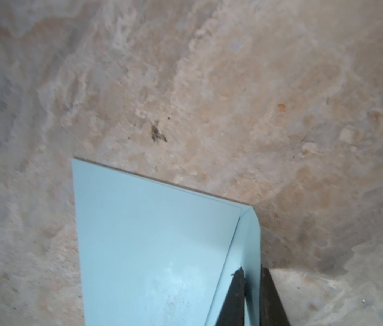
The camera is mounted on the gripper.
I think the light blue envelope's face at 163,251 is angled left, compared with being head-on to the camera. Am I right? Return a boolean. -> true
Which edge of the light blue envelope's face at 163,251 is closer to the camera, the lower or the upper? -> upper
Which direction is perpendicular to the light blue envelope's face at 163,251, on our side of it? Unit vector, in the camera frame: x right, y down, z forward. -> [-0.47, 0.19, -0.86]
